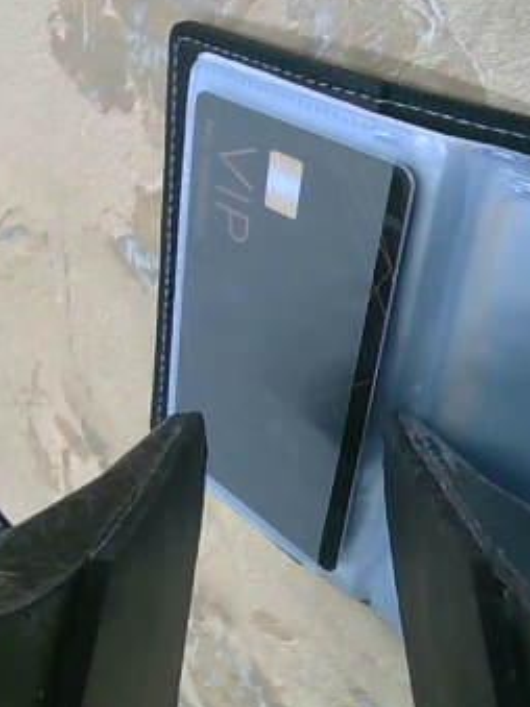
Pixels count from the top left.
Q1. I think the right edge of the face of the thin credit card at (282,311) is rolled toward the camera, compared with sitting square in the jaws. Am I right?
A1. Yes

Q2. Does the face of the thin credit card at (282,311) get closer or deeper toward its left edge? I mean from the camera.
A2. Deeper

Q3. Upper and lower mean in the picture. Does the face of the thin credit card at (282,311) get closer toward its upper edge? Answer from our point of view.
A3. Yes

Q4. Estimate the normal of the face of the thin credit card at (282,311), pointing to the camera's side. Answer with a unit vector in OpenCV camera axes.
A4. [-0.72, 0.28, -0.63]

